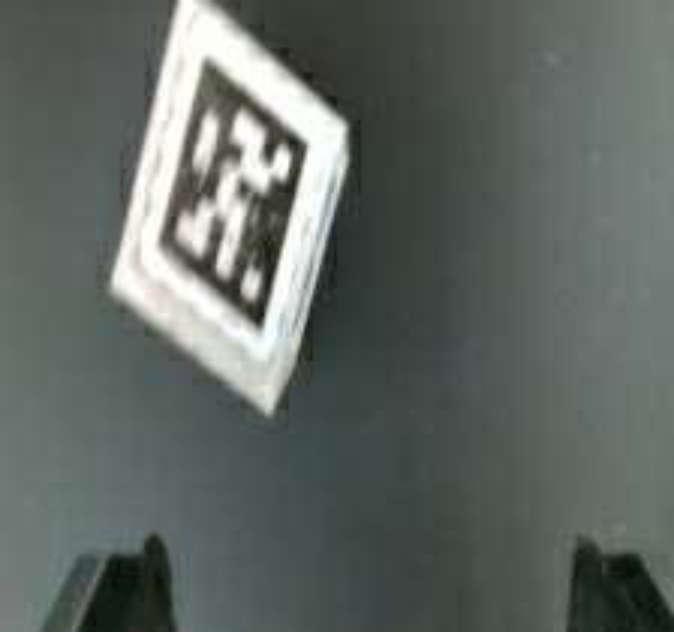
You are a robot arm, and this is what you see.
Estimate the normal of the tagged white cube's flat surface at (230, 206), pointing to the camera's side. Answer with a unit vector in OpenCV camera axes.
[-0.04, 0.09, -1.00]
